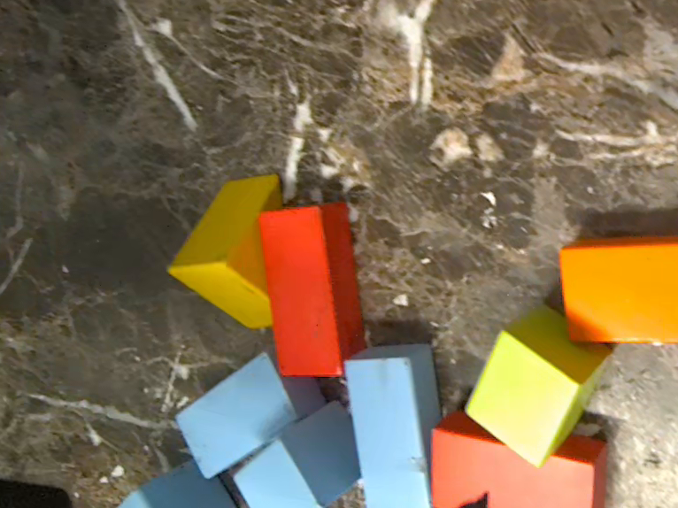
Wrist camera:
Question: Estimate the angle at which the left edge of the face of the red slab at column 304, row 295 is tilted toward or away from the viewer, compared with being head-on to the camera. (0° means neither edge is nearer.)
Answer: 44° away from the viewer

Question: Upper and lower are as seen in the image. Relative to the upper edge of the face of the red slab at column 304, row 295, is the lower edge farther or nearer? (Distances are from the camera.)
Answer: farther

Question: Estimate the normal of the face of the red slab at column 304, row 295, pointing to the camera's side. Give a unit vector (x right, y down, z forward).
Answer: (-0.65, 0.18, -0.74)

